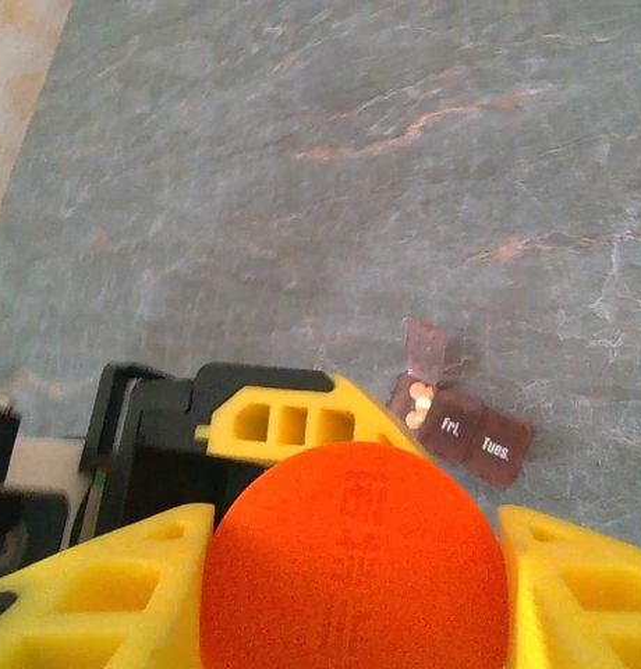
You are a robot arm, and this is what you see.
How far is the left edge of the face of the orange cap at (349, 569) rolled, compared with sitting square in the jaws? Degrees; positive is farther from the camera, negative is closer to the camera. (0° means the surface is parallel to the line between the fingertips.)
-4

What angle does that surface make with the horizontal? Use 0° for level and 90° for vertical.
33°

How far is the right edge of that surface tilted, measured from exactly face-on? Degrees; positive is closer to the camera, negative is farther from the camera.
-3

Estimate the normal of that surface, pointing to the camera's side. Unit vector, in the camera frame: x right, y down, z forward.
x=0.00, y=-0.39, z=-0.92

